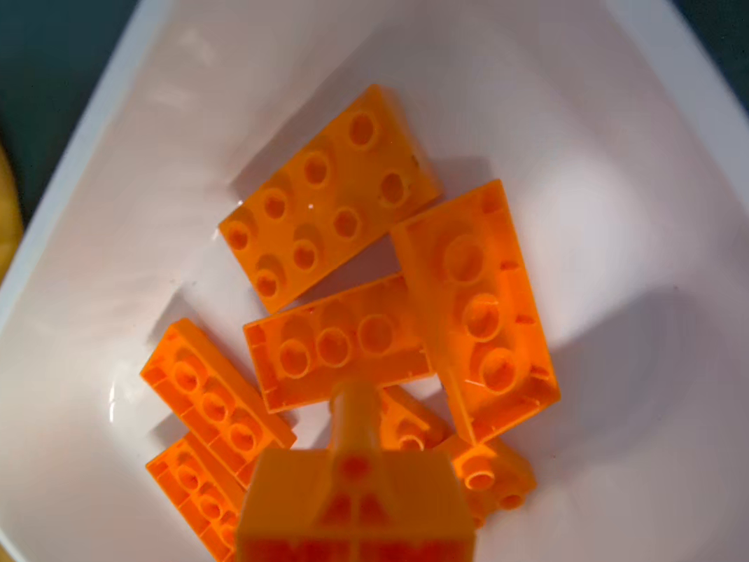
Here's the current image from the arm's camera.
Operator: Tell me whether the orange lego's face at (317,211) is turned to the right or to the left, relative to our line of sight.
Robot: To the left.
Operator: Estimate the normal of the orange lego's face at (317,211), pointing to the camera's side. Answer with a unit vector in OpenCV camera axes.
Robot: (-0.23, 0.31, -0.92)
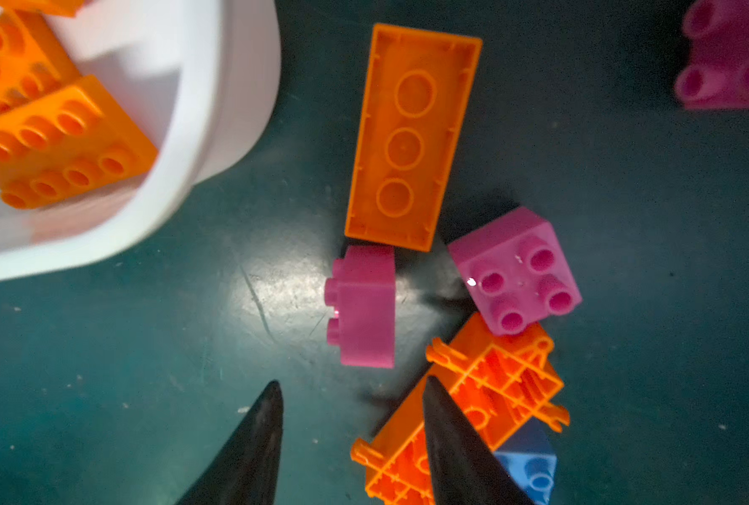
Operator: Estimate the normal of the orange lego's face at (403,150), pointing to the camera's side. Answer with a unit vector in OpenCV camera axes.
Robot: (0.00, 0.40, -0.92)
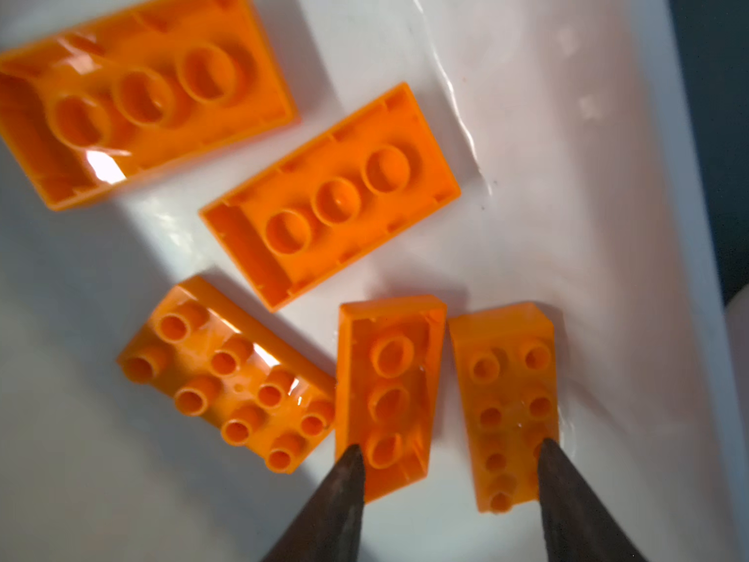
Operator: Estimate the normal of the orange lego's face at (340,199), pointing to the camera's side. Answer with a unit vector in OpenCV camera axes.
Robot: (-0.05, 0.29, -0.96)
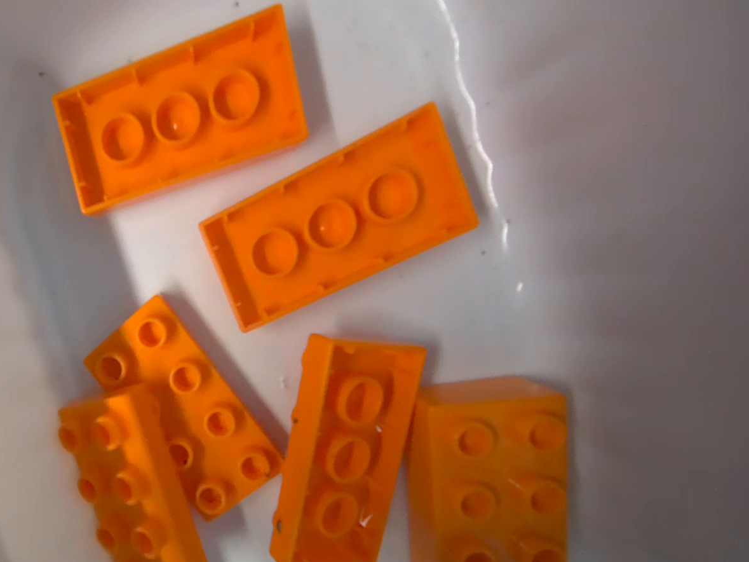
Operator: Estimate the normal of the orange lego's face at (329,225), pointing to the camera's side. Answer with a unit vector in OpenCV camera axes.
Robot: (0.33, 0.02, -0.94)
